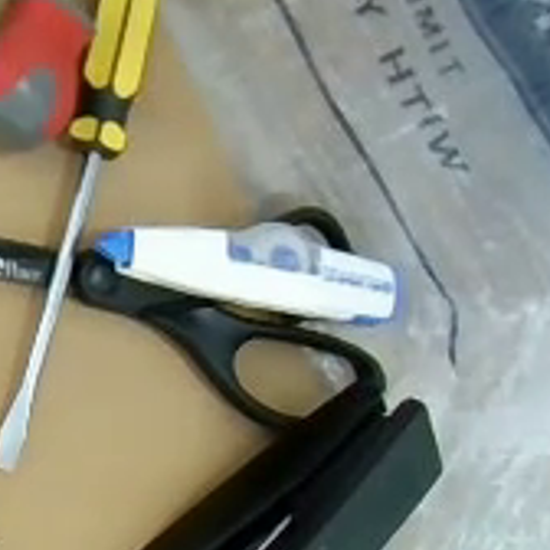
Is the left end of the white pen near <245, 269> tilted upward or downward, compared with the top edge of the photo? Up
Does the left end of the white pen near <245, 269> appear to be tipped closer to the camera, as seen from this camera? Yep
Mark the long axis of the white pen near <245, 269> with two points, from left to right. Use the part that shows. <92, 249> and <397, 293>
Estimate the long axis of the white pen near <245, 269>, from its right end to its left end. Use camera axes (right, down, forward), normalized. [-0.84, -0.10, -0.54]
